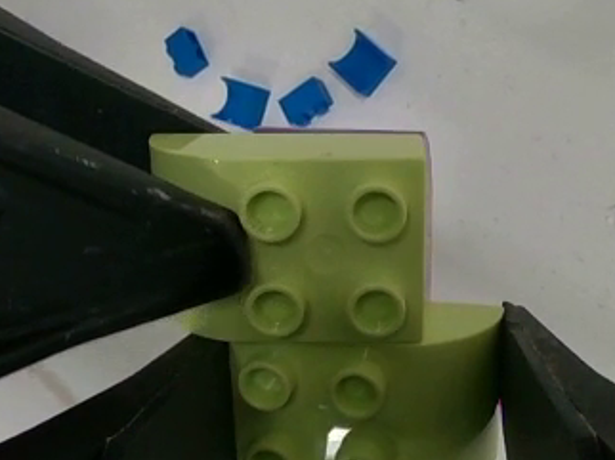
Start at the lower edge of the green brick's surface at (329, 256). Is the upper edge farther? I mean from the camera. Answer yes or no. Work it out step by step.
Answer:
Normal (right, down, forward): (-0.20, 0.19, -0.96)
Result: no
